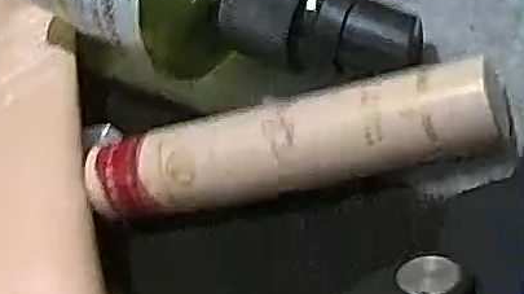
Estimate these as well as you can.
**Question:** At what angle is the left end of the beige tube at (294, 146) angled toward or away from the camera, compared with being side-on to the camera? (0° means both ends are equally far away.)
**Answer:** away by 27 degrees

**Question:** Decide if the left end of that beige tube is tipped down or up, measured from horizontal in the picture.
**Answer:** down

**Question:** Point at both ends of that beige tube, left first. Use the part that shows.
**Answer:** (86, 191) and (504, 93)

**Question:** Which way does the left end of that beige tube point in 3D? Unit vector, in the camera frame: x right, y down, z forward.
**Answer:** [-0.87, 0.22, 0.45]

